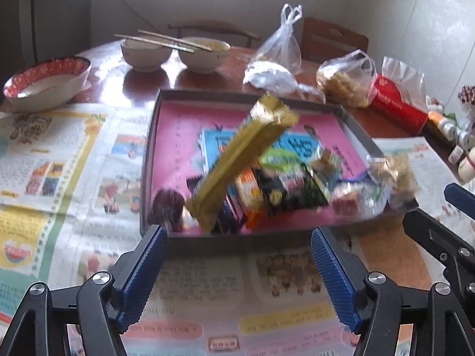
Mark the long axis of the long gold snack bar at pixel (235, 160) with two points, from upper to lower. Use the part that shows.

(281, 100) and (190, 221)

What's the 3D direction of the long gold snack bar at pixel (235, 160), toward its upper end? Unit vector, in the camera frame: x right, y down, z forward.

x=0.59, y=-0.78, z=-0.20

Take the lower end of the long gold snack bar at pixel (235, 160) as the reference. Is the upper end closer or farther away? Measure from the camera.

Closer

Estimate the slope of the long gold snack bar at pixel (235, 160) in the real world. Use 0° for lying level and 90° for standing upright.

53°

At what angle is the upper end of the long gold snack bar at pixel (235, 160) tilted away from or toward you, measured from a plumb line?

Away by 31°

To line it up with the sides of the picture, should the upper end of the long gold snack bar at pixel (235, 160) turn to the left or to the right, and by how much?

Turn it left by 37°

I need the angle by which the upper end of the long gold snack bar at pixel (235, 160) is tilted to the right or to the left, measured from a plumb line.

Right by 26°

